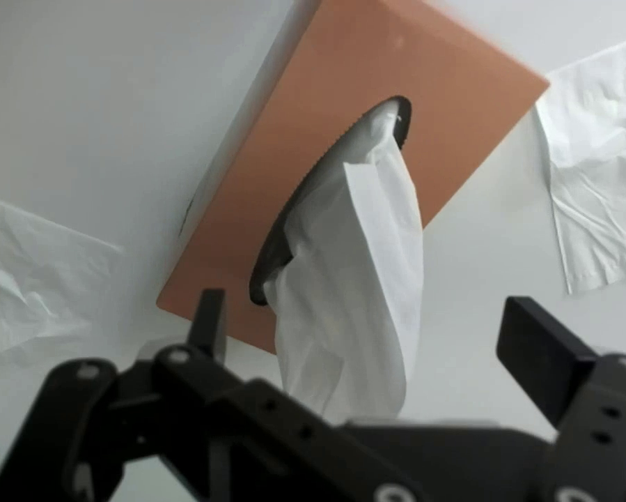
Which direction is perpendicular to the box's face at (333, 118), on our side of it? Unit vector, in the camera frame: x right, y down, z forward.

[0.05, 0.61, -0.79]

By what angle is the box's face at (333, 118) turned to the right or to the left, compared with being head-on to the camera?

Right by 5°

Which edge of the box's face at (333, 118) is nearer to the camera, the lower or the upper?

Upper

